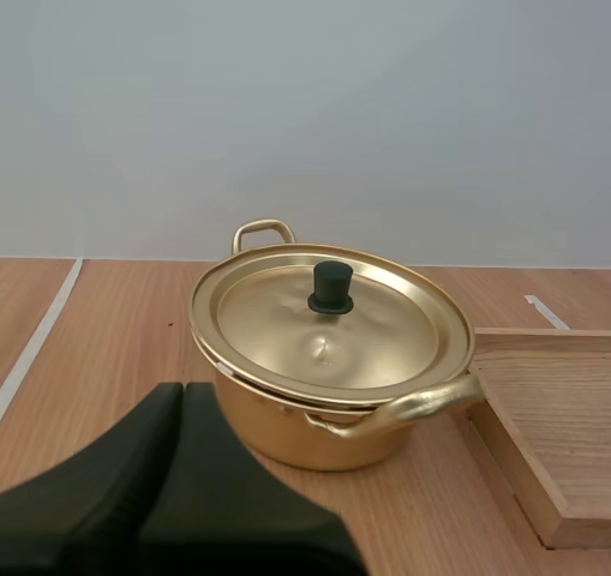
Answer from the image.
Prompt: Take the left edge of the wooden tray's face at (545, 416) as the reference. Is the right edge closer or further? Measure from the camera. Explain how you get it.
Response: Normal (right, down, forward): (0.10, -0.86, -0.51)
Result: Further.

